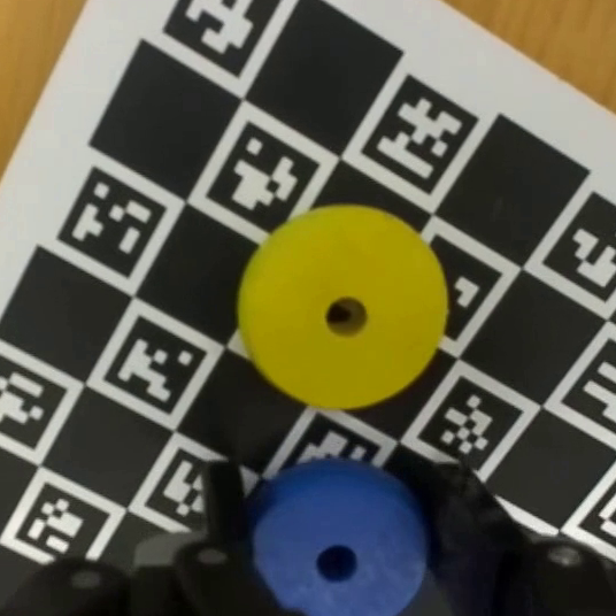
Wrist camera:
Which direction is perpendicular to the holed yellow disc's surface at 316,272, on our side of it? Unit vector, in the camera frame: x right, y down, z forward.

x=0.11, y=0.22, z=-0.97

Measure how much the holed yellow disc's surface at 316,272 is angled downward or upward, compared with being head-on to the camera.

downward by 10 degrees

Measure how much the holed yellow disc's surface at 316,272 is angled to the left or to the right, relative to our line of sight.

to the right by 7 degrees

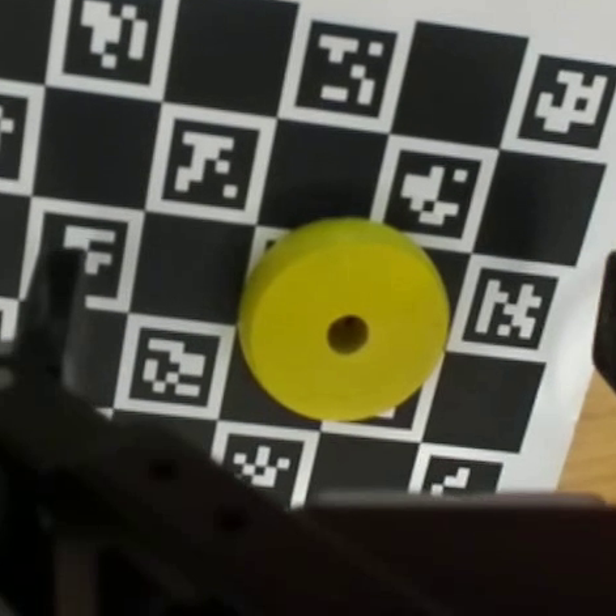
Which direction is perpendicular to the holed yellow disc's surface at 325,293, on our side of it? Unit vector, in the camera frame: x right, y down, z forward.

x=0.18, y=0.41, z=-0.89

